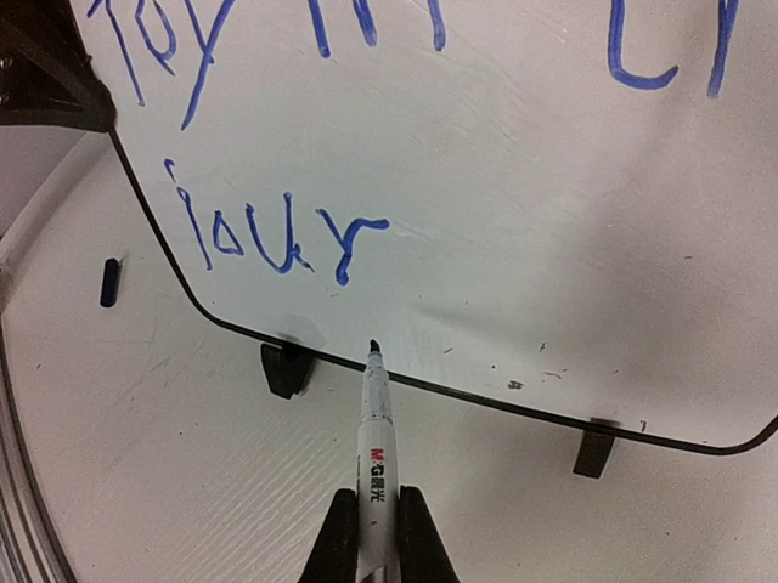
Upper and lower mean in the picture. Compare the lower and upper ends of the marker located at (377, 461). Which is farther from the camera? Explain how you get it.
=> Ends: lower (378, 582); upper (377, 340)
Axis, upper to lower (right, down, forward): [0.03, 0.49, -0.87]
Result: The upper end.
